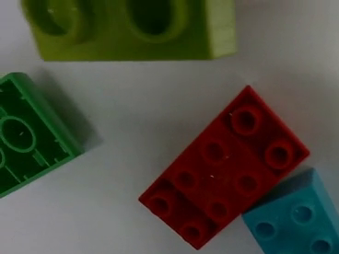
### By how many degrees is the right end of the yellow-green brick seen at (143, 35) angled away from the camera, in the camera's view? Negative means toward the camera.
-27

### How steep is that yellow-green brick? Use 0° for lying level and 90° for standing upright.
0 degrees

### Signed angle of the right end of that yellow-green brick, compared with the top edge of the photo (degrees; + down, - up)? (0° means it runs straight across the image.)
0

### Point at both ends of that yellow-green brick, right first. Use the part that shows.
(236, 35) and (32, 35)

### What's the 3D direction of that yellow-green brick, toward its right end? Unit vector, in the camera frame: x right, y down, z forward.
x=0.92, y=-0.03, z=-0.40

